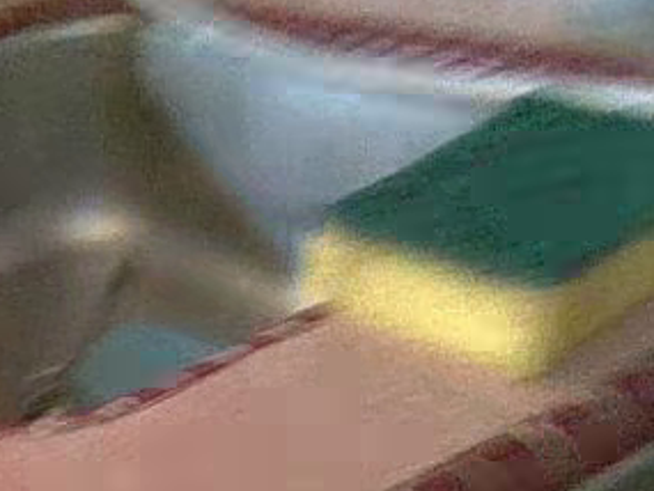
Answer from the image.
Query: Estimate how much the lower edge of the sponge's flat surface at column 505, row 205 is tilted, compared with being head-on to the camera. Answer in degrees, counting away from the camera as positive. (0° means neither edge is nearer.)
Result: -62
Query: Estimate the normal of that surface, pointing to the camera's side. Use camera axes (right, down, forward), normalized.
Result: [-0.05, -0.87, -0.48]
